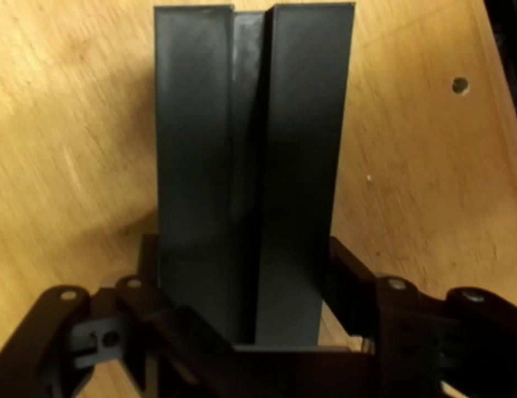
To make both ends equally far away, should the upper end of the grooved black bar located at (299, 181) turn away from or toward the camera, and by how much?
Turn it 19° away from the camera

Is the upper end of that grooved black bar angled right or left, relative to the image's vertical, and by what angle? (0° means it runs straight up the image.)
5° right

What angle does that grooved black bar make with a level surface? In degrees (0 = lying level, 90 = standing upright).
9°

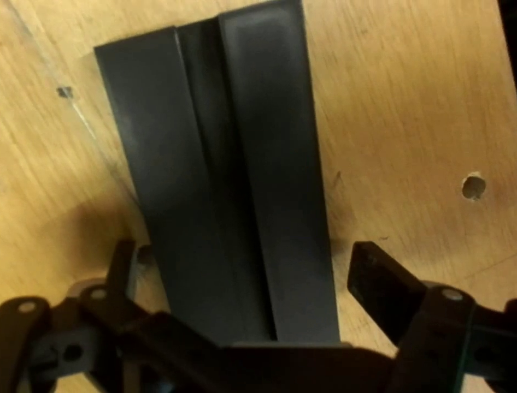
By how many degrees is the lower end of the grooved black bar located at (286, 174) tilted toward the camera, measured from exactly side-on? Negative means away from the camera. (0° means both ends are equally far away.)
-25

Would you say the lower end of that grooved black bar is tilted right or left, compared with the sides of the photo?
Right

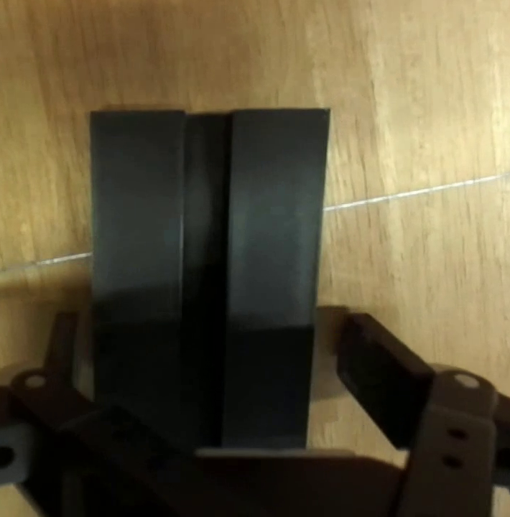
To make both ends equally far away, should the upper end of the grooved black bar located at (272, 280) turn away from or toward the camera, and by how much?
Turn it 13° away from the camera

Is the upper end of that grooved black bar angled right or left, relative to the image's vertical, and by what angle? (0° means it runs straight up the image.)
4° right

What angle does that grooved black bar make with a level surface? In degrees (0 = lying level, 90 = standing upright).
1°

